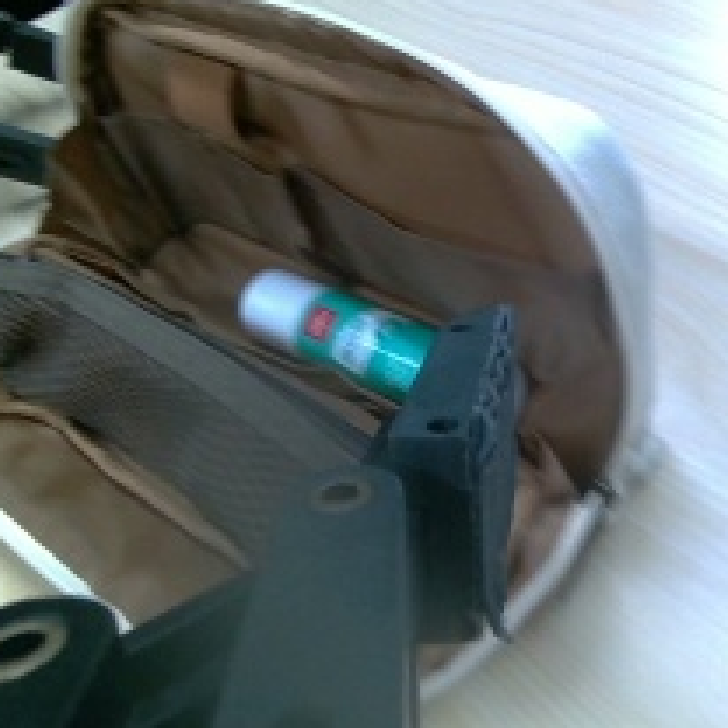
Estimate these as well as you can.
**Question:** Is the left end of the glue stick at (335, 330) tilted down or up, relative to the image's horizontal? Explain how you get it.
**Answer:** Ends: left (245, 291); right (420, 366)
Result: up

